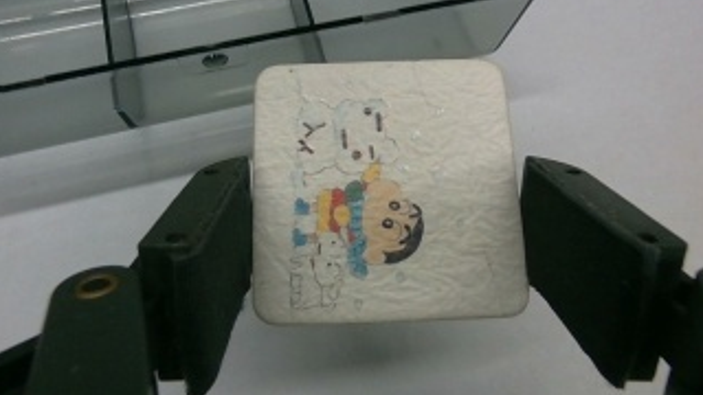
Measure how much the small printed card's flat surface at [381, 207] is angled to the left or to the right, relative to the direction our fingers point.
0 degrees
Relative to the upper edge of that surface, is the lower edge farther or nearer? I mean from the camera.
Nearer
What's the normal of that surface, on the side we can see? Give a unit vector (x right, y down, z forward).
x=0.01, y=-0.17, z=-0.99
